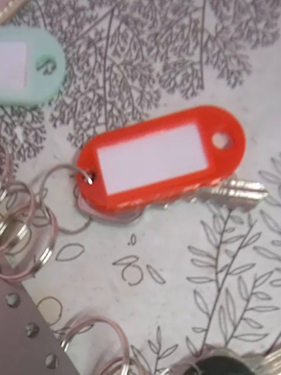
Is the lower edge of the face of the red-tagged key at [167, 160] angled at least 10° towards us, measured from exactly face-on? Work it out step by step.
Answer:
Normal (right, down, forward): x=0.06, y=-0.51, z=-0.86
Result: Yes
